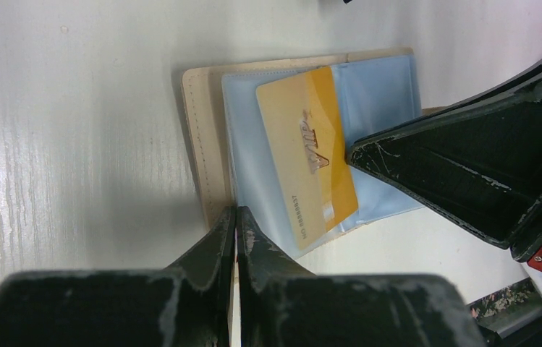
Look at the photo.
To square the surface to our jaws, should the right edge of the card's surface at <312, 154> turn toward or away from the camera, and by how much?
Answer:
Turn it 27° toward the camera.
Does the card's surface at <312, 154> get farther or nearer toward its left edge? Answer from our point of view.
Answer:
Nearer.
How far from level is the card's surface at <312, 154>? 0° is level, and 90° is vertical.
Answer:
1°.
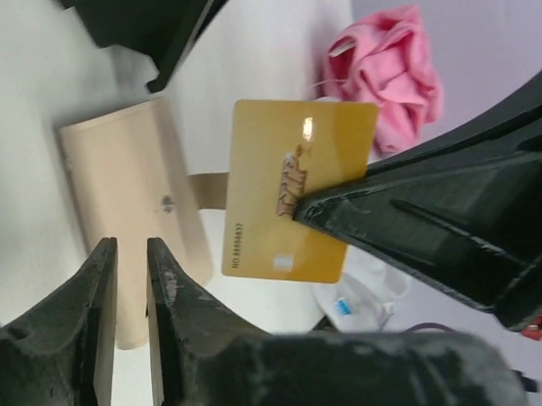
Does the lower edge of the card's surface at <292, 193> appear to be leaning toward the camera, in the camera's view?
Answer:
No.
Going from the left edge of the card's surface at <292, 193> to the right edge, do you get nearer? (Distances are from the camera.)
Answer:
No.
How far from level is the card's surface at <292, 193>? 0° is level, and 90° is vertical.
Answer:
63°.
